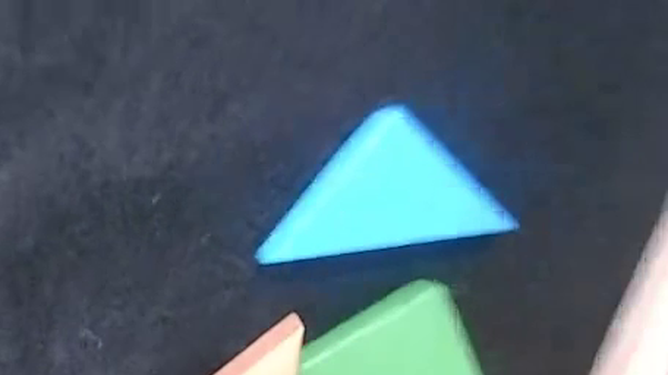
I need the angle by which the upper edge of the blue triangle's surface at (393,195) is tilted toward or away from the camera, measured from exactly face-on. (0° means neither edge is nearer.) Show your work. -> Normal (right, down, forward): x=0.33, y=0.05, z=-0.94
Result: Toward by 4 degrees
